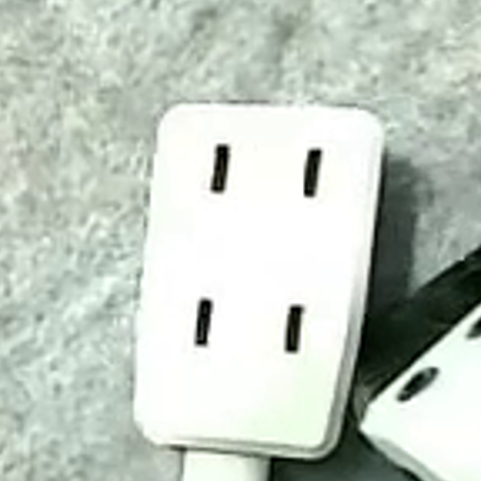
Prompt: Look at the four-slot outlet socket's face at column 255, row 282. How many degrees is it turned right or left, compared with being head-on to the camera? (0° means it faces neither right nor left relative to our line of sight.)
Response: right by 3 deg

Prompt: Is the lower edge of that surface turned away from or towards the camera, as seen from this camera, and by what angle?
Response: towards by 6 deg

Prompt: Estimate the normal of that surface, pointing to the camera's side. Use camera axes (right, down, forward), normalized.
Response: (0.05, -0.13, -0.99)

